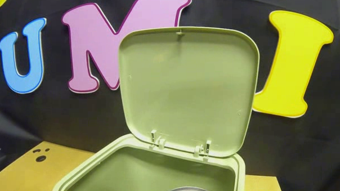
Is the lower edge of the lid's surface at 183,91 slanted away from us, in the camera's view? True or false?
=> True
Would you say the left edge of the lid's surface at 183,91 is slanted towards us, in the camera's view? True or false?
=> False
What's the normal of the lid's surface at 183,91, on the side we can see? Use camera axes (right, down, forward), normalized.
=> [-0.41, 0.30, -0.86]
